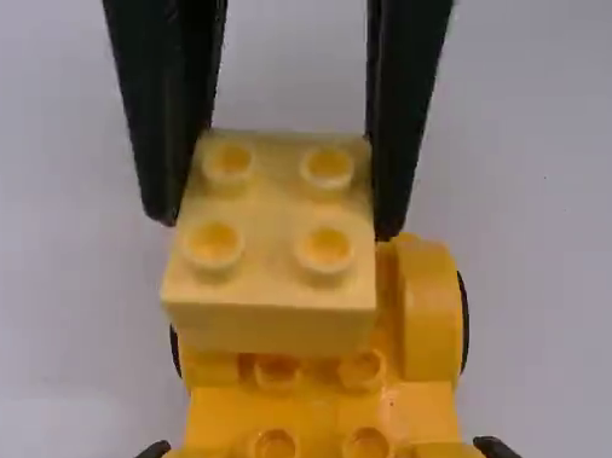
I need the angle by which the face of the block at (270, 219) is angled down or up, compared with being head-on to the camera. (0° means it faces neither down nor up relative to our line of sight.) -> Up by 34°.
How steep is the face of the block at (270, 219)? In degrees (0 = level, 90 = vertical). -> 10°.
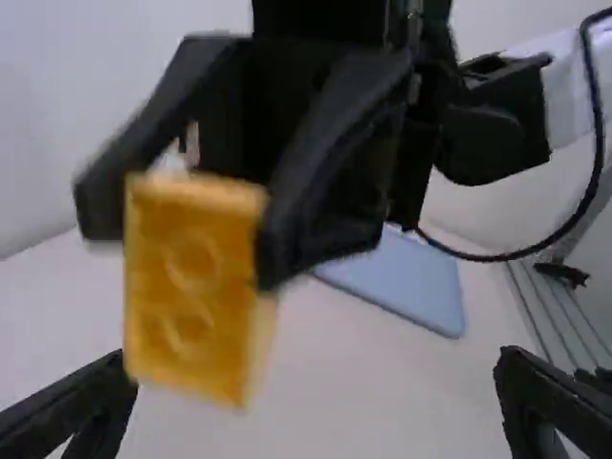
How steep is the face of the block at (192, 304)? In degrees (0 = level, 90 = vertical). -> 76°.
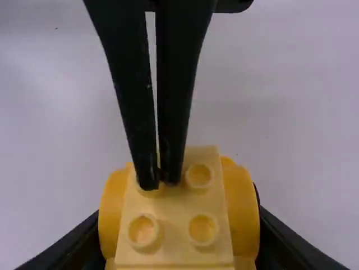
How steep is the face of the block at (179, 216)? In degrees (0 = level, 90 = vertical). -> 8°.
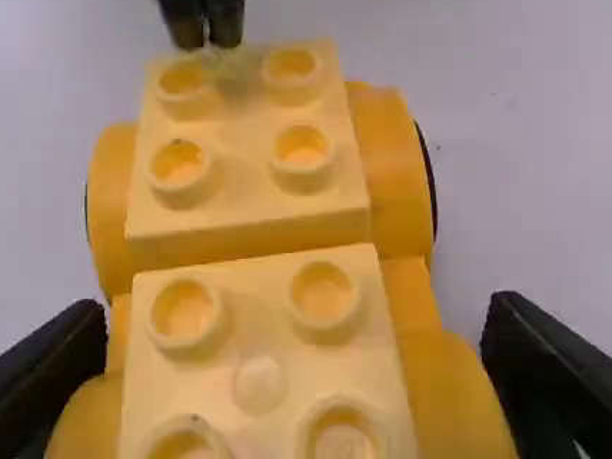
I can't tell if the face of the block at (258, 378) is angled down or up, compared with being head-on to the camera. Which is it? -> Up.
